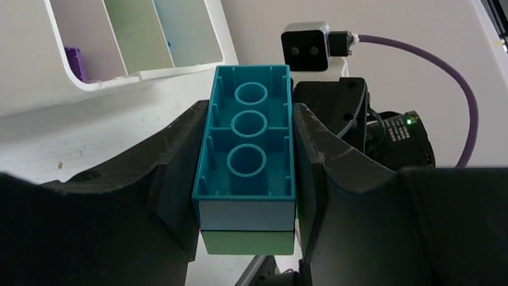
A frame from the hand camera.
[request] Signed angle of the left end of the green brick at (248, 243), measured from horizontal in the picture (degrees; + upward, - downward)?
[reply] 0
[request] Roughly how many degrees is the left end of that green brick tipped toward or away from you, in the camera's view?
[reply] 5 deg away
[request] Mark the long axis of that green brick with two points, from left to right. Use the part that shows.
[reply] (201, 243) and (294, 242)
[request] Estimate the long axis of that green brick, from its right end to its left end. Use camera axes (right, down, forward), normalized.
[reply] x=-1.00, y=0.01, z=0.07
